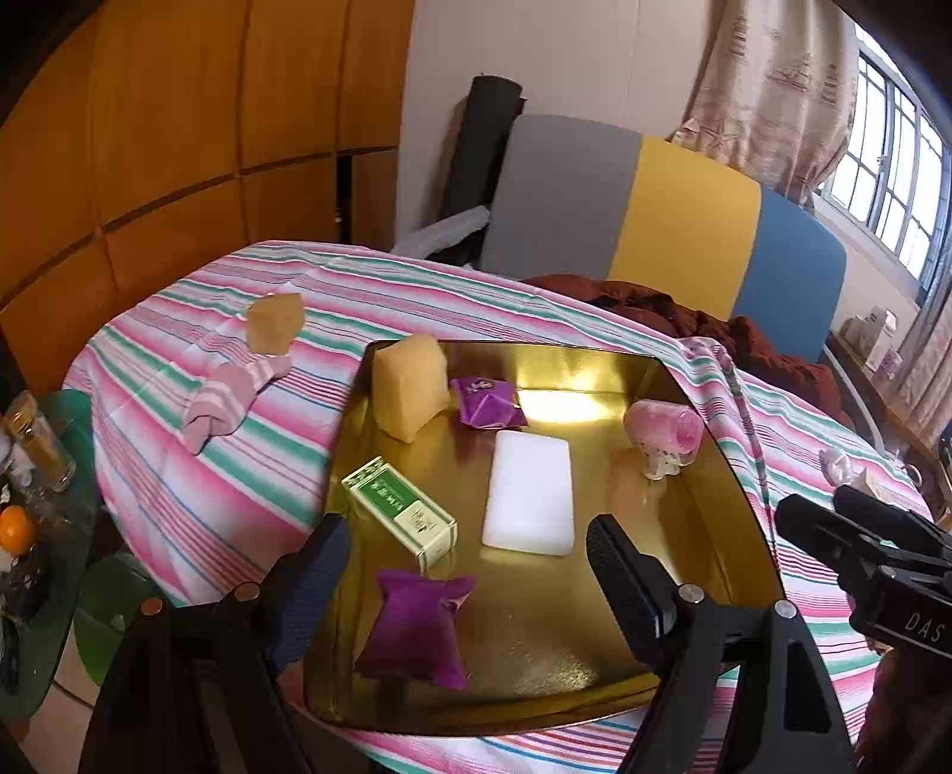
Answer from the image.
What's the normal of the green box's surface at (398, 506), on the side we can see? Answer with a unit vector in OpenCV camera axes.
[0.07, -0.79, -0.61]
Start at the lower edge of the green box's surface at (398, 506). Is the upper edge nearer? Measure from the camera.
no
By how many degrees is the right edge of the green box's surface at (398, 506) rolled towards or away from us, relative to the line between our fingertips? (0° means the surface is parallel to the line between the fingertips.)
away from us by 3 degrees
